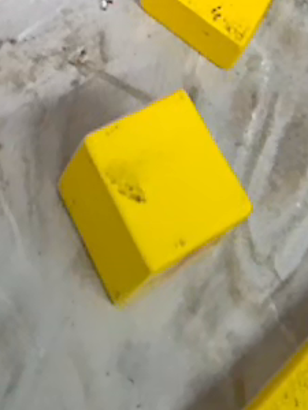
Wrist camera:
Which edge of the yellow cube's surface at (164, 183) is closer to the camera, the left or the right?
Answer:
Left.
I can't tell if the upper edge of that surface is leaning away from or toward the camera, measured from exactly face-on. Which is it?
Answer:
Away.
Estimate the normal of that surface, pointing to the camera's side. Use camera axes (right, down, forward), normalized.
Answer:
x=0.31, y=-0.26, z=-0.91
